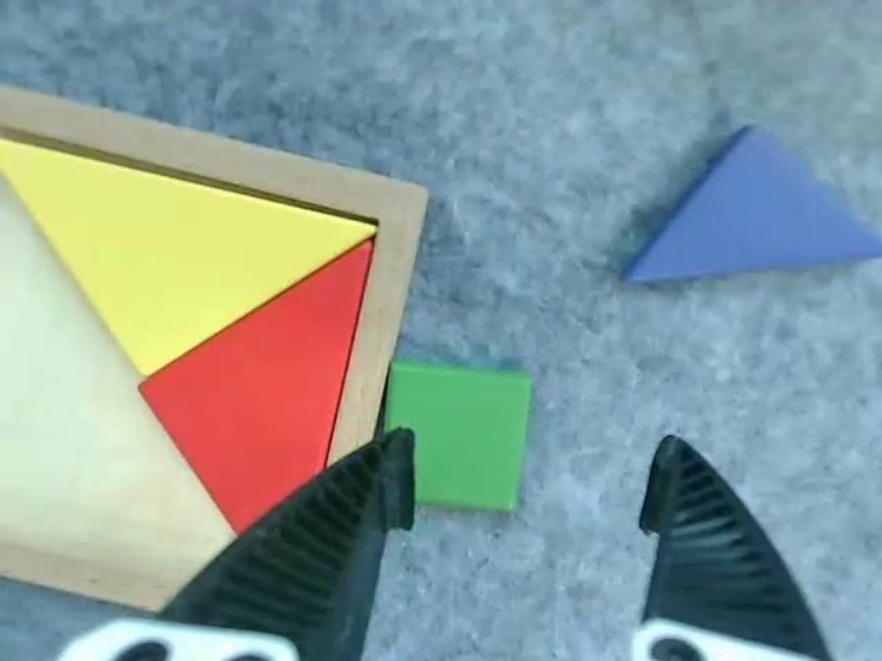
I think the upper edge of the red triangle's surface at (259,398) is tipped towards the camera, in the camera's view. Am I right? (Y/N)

Y

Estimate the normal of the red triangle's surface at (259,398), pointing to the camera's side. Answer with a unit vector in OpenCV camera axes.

(-0.01, 0.09, -1.00)

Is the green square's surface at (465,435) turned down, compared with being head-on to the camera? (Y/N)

Y

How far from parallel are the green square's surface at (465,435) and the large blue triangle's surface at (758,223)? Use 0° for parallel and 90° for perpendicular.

2 degrees

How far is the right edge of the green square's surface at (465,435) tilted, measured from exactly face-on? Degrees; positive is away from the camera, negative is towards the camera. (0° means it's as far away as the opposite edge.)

-1

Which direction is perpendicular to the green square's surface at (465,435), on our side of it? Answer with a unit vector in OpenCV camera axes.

(-0.05, 0.08, -1.00)

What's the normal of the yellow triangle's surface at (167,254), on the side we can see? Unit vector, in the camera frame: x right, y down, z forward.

(-0.03, 0.08, -1.00)

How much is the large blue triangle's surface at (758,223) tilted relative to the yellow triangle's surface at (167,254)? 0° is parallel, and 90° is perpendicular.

1 degree

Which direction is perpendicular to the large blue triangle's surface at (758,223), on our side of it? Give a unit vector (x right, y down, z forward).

(-0.02, 0.09, -1.00)

